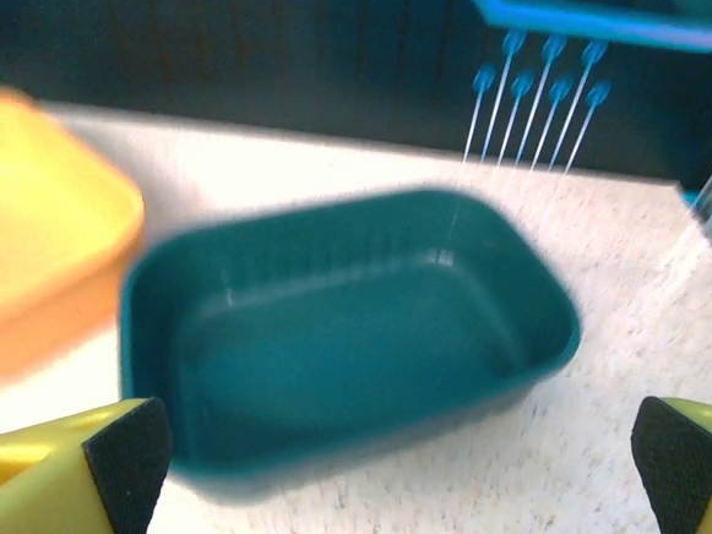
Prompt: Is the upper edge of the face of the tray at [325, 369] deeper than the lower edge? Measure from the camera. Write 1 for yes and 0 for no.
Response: 1

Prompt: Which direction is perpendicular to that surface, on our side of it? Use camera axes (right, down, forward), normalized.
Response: (0.05, -0.68, -0.73)

